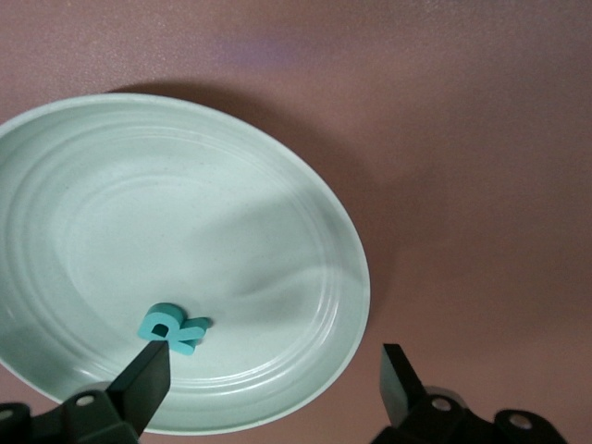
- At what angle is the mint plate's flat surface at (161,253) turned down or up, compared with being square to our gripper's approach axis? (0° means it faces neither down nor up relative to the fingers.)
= 22° down
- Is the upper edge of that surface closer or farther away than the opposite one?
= closer
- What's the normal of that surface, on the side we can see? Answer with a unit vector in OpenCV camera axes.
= (0.00, 0.44, -0.90)
